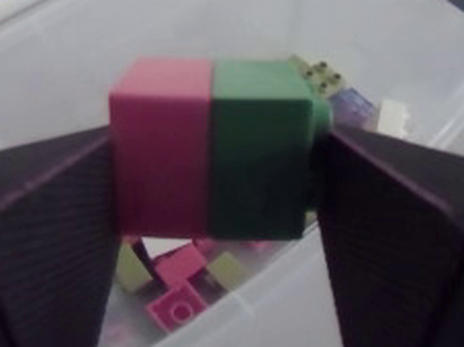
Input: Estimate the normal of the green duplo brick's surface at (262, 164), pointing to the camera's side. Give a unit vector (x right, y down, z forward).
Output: x=-0.01, y=0.44, z=-0.90
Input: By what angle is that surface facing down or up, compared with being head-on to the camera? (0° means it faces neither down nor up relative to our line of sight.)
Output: 25 degrees down
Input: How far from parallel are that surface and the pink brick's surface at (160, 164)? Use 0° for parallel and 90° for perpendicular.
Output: 2 degrees
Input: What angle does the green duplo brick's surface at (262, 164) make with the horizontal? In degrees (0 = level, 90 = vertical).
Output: 52 degrees
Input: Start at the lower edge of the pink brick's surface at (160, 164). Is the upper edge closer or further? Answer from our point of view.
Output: closer
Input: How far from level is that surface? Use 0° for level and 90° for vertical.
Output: 52 degrees
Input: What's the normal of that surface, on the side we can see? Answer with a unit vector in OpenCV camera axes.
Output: x=0.02, y=0.44, z=-0.90
